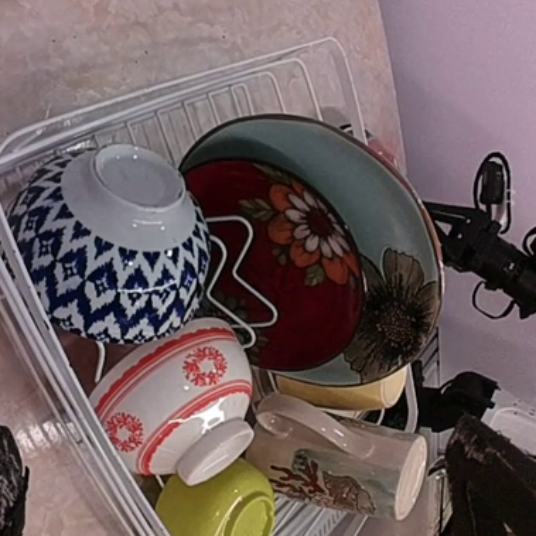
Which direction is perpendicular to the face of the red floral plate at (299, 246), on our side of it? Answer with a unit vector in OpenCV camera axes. x=-0.50, y=0.42, z=-0.75
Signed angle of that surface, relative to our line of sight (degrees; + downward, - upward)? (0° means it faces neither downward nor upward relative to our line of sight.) 26
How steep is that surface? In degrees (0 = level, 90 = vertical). 87°
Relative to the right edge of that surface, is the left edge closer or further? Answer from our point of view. further
